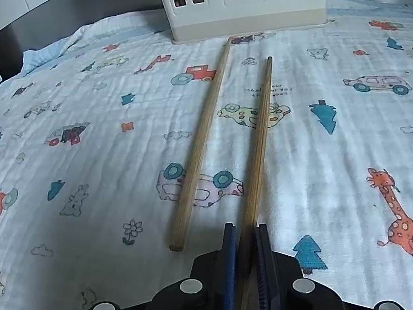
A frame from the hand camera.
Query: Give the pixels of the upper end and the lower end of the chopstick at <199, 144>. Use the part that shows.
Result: <229, 38> and <174, 251>
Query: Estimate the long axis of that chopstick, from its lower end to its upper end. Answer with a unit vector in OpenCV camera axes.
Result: x=0.16, y=-0.73, z=0.66
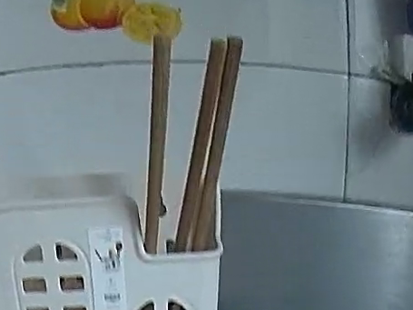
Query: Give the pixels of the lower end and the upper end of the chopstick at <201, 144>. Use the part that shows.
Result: <180, 252> and <219, 38>
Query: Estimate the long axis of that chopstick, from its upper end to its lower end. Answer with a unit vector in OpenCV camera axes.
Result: x=-0.17, y=0.81, z=0.57
